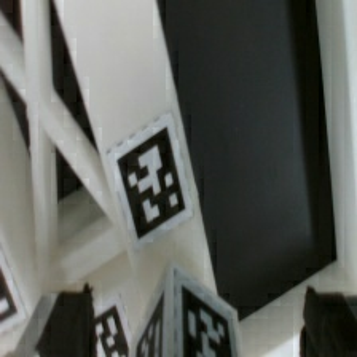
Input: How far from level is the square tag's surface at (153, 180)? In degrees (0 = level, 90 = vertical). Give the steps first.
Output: Normal (right, down, forward): x=0.08, y=0.34, z=-0.94
Up: x=0.08, y=0.35, z=-0.93
Result: 1 deg
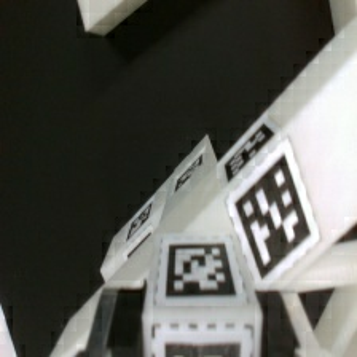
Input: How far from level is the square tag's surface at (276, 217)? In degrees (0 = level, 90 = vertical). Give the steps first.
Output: Normal (right, down, forward): x=-0.07, y=0.22, z=-0.97
Up: x=-0.10, y=0.24, z=-0.97
Result: 2 deg
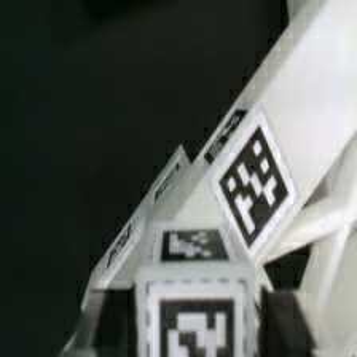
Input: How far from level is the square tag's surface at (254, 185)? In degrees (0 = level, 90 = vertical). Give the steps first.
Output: Normal (right, down, forward): x=0.02, y=0.15, z=-0.99
Up: x=0.04, y=0.17, z=-0.98
Result: 2 deg
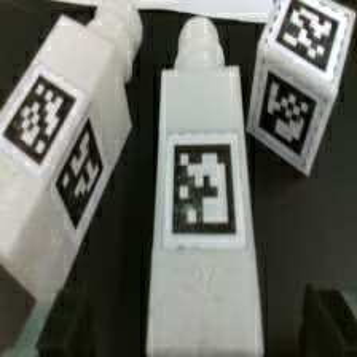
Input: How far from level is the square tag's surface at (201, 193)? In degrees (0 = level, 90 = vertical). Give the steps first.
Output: Normal (right, down, forward): x=-0.07, y=-0.55, z=-0.83
Up: x=-0.06, y=-0.56, z=-0.83
Result: 1 deg
